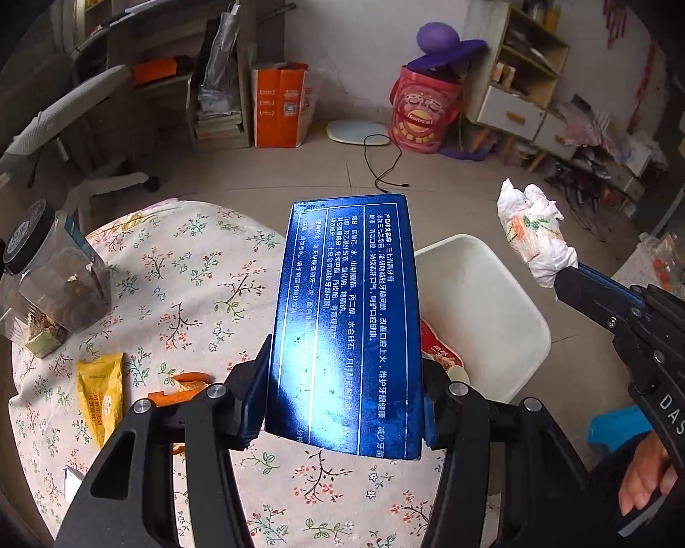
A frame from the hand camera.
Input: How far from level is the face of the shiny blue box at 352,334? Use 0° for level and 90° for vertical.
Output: 18°.
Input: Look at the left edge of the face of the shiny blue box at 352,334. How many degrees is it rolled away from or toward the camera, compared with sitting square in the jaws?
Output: 13° away.
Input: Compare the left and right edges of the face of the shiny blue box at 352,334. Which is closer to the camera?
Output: Right.
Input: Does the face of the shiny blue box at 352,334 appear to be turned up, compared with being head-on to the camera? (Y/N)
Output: Y
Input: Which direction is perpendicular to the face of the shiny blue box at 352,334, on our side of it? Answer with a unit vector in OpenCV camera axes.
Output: [-0.19, -0.41, -0.89]
